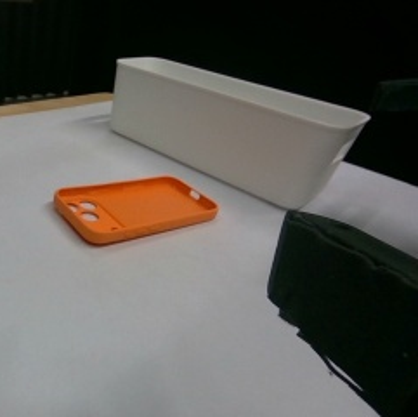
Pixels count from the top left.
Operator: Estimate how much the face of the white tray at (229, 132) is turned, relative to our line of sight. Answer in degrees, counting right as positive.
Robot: -26
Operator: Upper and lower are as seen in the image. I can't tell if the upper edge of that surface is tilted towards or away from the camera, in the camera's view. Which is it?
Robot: Towards the camera.
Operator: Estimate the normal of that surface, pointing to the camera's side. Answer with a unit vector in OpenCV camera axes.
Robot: (-0.48, 0.32, -0.82)
